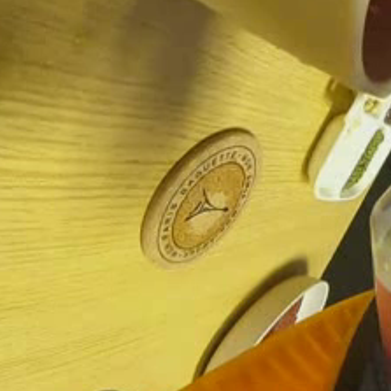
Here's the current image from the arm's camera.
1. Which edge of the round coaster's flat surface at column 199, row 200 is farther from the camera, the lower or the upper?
Lower.
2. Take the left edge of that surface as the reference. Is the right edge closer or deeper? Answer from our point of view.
Deeper.
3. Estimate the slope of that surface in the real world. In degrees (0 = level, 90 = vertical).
2 deg.
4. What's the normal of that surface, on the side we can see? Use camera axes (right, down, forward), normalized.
(0.73, 0.41, -0.55)
